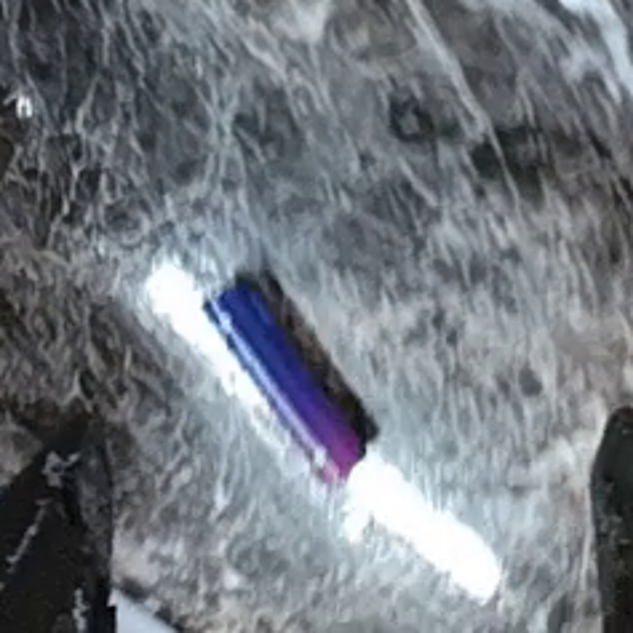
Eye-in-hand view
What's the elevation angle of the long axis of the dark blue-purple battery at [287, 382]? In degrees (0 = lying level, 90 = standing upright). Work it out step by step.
Ends: upper [226, 289]; lower [351, 474]
Axis, lower to upper (right, down, forward): [-0.55, -0.83, -0.07]
Up: [-0.29, 0.30, -0.91]
Result: 2°
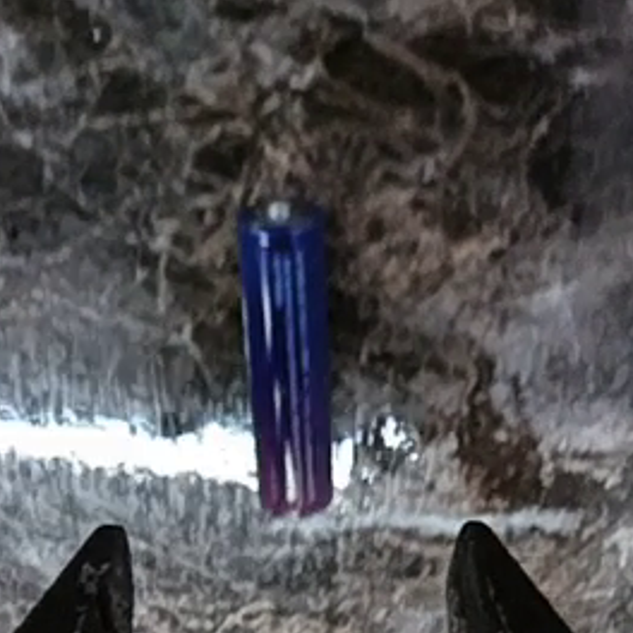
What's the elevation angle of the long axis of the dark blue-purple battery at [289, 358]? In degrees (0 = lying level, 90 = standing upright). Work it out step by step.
Ends: upper [282, 202]; lower [296, 514]
Axis, lower to upper (right, down, forward): [-0.02, -0.87, -0.50]
Up: [0.00, 0.45, -0.89]
Result: 3°
